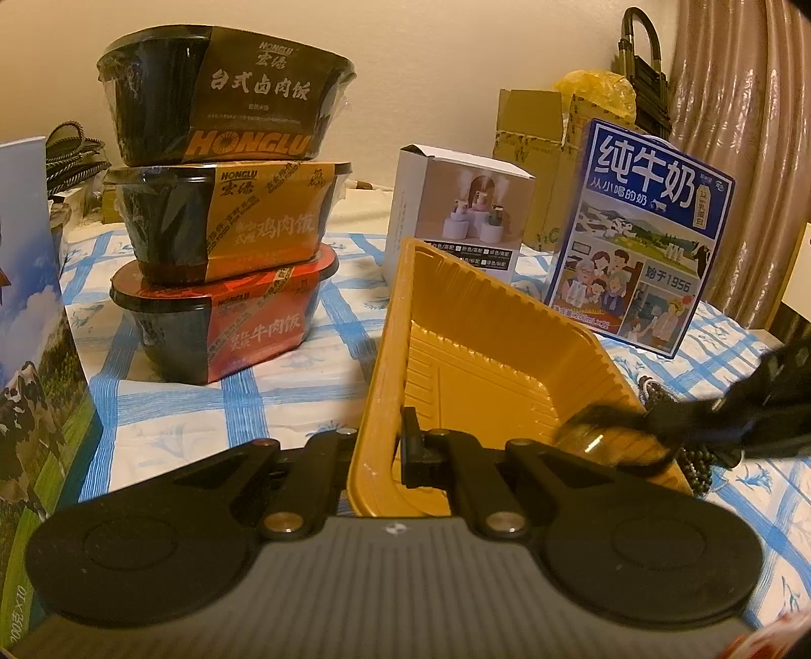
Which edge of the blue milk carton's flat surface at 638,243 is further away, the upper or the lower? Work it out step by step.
Normal (right, down, forward): (-0.32, 0.39, -0.86)
Result: Lower

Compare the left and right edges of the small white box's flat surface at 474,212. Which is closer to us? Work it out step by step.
Normal (right, down, forward): (0.21, 0.49, -0.85)
Result: Left

